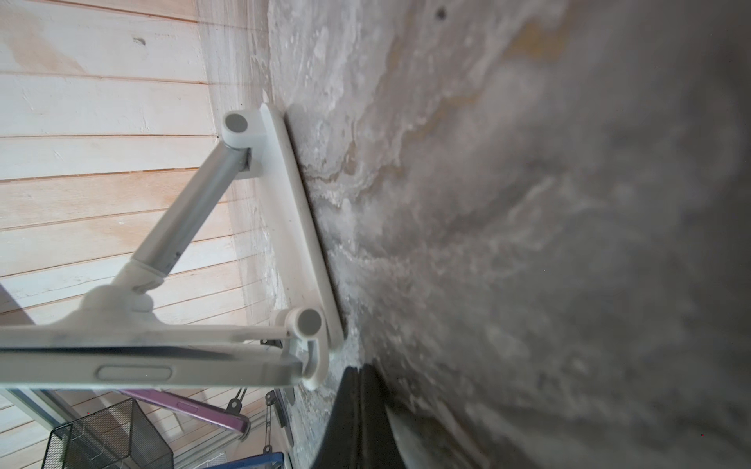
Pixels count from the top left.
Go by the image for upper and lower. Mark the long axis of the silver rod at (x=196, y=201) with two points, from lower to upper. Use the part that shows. (x=148, y=268) and (x=239, y=142)
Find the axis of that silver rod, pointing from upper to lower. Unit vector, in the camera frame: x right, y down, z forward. [-0.32, 0.84, -0.43]
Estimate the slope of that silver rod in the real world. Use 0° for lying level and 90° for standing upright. 43°
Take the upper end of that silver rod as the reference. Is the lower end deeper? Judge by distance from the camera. No
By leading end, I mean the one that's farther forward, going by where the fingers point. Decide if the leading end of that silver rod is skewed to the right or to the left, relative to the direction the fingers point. Right
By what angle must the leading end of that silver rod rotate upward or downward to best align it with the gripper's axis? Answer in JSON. {"turn": "down", "degrees": 37}
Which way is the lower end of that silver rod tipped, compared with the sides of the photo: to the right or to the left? Left
